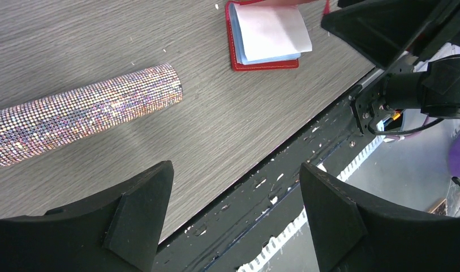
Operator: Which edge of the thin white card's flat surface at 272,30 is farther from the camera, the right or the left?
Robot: the right edge
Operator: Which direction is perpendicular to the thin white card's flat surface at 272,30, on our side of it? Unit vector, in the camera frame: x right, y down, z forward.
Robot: (0.38, -0.06, -0.92)
